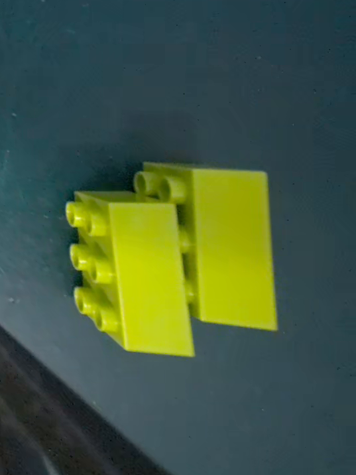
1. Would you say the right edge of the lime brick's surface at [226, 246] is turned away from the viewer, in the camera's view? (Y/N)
Y
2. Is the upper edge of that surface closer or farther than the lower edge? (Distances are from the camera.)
closer
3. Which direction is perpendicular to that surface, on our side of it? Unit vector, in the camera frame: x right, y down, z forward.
[0.46, 0.15, -0.88]
